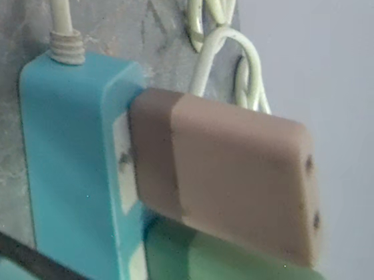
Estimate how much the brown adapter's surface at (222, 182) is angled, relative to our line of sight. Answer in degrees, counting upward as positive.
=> -26
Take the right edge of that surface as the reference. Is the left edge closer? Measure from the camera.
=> No.
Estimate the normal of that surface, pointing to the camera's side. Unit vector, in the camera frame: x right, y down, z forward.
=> (-0.27, 0.39, -0.88)
